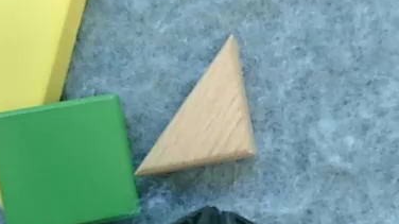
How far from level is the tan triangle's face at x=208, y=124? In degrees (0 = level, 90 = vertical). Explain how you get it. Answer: Normal (right, down, forward): x=-0.25, y=-0.18, z=-0.95
Up: x=-0.22, y=-0.17, z=-0.96
Result: 1 degree
